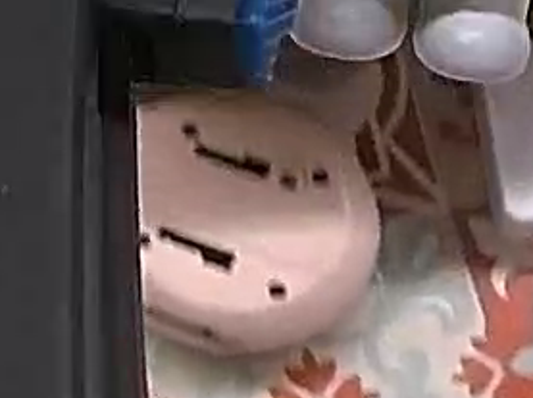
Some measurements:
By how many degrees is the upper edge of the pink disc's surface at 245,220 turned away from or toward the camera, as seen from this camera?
11° away from the camera
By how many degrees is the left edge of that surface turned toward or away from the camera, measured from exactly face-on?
2° toward the camera
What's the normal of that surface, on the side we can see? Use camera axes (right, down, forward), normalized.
x=0.05, y=-0.22, z=-0.98
